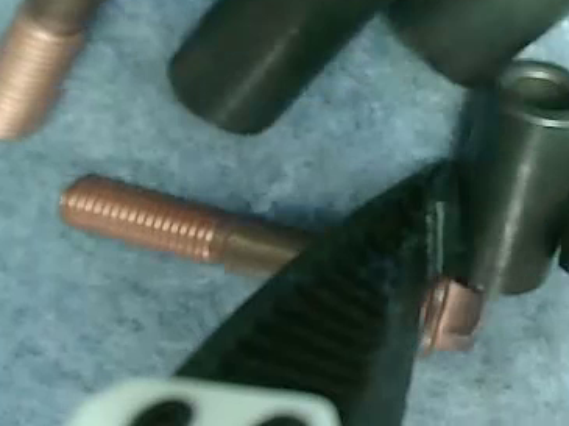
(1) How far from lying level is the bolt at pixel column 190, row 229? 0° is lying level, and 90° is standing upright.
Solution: 4°
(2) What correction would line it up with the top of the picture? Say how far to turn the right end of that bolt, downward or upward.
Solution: turn it up by 15°
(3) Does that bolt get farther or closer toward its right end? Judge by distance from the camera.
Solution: closer
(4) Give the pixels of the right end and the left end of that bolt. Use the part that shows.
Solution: column 306, row 259 and column 61, row 195
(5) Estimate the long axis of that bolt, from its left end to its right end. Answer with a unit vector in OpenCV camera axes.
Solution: (0.93, 0.28, -0.25)
